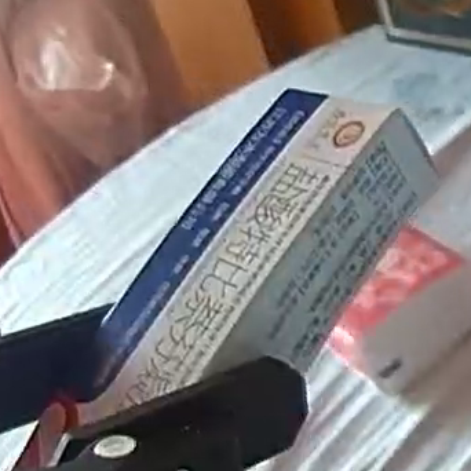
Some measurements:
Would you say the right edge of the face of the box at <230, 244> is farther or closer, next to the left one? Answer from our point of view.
closer
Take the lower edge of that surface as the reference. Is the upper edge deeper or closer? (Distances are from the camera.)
deeper
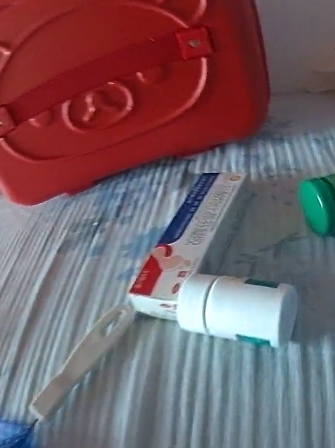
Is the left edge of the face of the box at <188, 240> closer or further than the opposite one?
further
